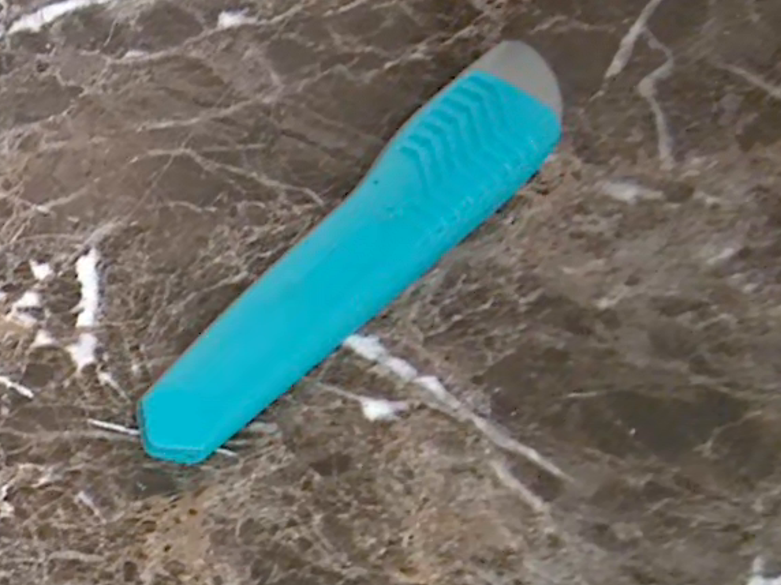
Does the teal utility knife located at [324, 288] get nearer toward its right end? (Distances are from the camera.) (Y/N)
N

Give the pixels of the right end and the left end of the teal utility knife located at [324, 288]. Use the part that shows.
[554, 70] and [150, 452]

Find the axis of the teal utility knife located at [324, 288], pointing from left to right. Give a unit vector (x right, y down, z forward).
x=0.52, y=-0.51, z=0.69

